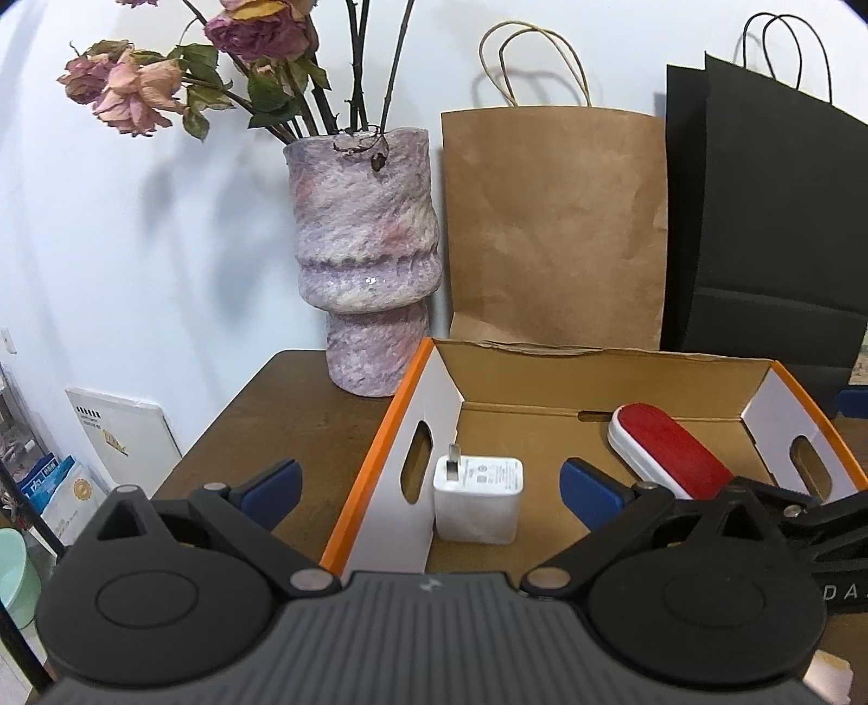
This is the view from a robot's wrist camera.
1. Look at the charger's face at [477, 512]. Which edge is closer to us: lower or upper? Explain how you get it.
Normal (right, down, forward): x=-0.16, y=0.48, z=-0.86
Result: The upper edge
